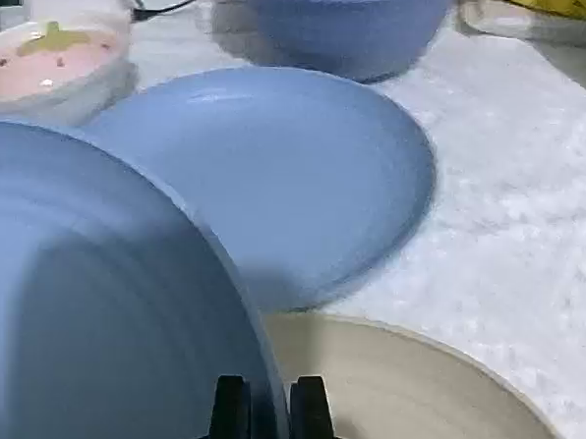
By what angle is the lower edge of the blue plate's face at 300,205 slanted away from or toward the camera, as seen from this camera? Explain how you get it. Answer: Normal (right, down, forward): [-0.08, -0.71, -0.70]
Result: 46 degrees toward
